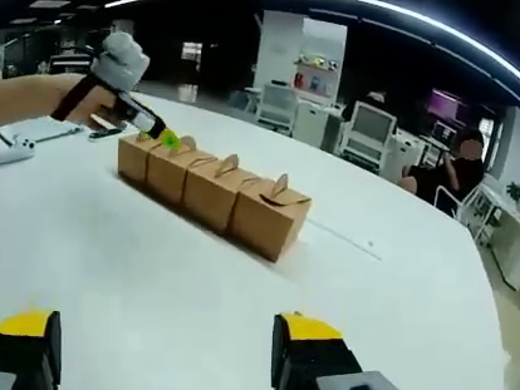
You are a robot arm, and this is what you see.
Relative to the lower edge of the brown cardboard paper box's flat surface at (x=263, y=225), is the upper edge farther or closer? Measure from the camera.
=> Closer
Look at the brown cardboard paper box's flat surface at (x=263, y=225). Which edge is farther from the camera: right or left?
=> Left
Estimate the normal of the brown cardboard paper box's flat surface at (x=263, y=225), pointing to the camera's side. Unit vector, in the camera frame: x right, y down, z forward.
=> [-0.43, 0.31, -0.85]
